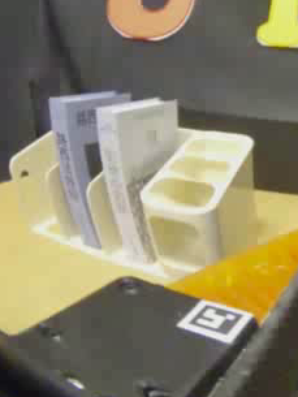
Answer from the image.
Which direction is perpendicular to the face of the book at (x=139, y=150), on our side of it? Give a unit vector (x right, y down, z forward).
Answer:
x=0.85, y=0.09, z=-0.51
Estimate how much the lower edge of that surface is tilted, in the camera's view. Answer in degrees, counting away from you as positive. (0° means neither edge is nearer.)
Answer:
7
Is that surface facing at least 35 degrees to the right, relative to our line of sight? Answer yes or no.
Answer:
yes
